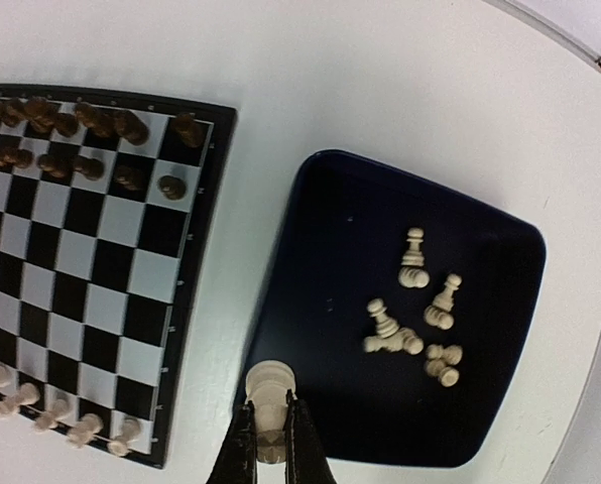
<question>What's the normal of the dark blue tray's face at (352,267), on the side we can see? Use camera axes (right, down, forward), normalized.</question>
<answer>(0.10, 0.00, -1.00)</answer>
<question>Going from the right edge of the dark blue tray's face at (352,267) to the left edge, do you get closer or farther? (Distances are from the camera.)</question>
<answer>closer</answer>
